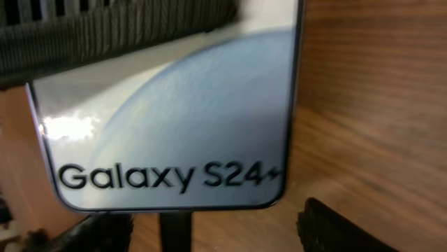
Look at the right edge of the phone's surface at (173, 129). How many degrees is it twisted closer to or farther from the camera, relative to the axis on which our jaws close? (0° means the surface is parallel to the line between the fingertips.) farther by 2 deg
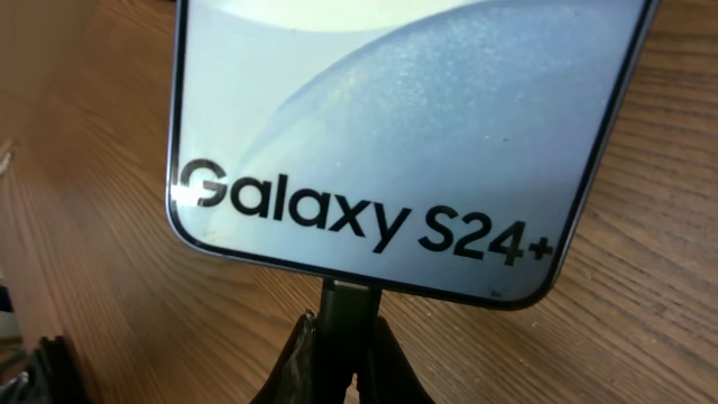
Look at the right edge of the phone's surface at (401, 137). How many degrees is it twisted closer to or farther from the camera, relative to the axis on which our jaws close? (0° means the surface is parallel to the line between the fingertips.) closer by 4 deg
